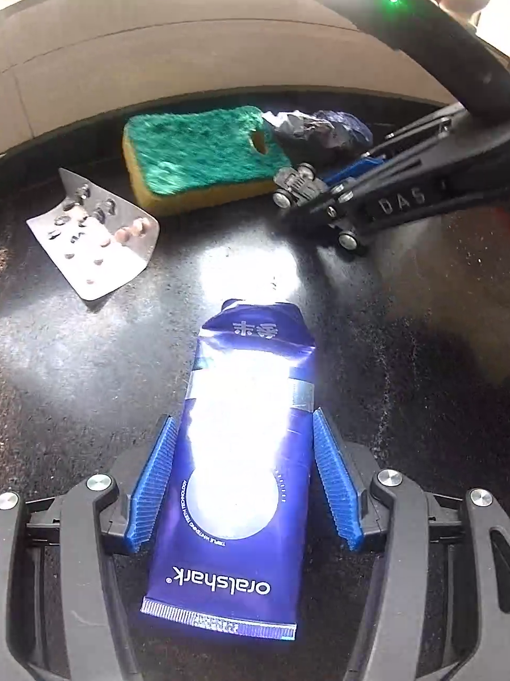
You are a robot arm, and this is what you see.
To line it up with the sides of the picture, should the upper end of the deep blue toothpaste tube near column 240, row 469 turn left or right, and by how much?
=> Turn it 7 deg left.
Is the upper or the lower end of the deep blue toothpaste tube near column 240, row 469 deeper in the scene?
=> The upper end.
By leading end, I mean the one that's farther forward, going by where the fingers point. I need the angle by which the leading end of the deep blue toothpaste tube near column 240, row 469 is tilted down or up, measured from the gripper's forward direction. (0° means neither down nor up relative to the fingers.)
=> 37 deg up.
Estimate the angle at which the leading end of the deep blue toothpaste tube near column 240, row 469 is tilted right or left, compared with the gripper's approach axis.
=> 8 deg right.
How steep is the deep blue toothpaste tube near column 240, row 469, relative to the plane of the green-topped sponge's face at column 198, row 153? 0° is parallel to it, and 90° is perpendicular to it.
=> 30 deg.
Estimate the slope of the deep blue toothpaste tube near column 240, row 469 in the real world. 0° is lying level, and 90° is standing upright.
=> 10 deg.
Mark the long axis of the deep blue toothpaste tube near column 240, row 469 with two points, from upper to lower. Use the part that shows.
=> column 258, row 300 and column 220, row 635
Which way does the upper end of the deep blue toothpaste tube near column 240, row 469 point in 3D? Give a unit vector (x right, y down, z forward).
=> [0.08, -0.79, 0.61]
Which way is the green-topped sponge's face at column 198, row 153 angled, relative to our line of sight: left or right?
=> Right.
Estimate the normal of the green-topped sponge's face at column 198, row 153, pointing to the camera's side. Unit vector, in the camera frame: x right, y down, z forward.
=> [0.36, -0.04, -0.93]
